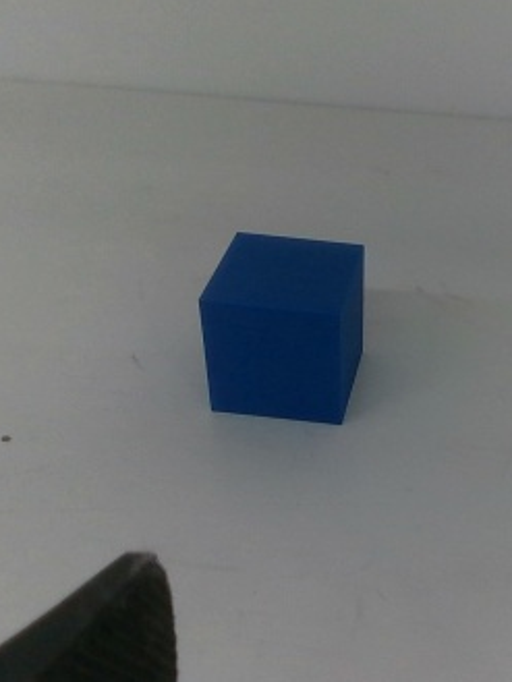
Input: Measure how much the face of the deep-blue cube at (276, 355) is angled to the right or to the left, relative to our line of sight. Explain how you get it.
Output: Normal (right, down, forward): [-0.20, 0.61, -0.77]
Result: left by 14°
